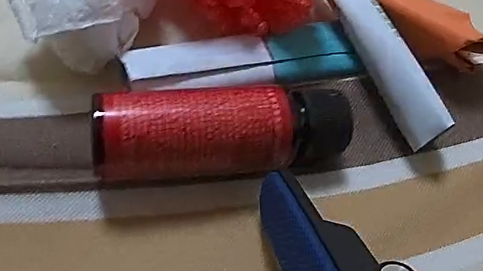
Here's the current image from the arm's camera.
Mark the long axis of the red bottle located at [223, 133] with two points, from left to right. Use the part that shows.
[91, 139] and [354, 123]
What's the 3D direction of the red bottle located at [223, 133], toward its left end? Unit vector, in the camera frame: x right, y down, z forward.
[-0.96, 0.06, -0.28]
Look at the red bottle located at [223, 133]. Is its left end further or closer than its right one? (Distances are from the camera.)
closer
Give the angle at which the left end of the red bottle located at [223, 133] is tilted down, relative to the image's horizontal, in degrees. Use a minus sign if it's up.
4
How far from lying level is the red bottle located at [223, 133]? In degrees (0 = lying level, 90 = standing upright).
3 degrees
